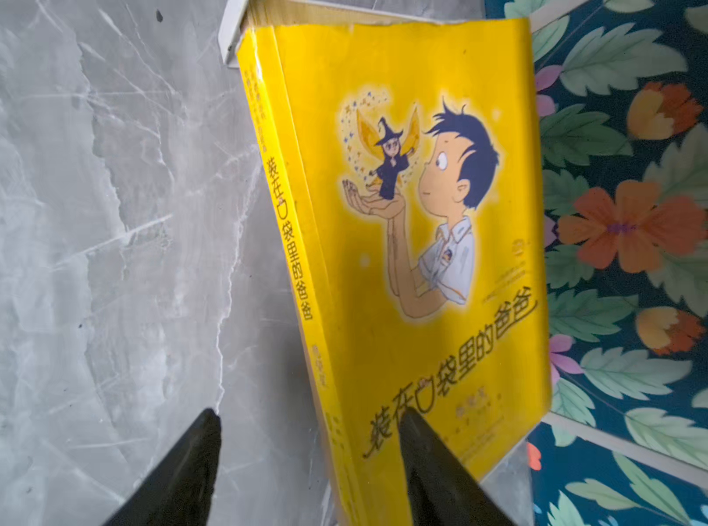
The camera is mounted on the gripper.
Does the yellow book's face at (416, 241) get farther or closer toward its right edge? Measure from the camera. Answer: farther
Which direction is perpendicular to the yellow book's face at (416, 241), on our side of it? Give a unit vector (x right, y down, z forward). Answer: [0.53, 0.11, -0.84]
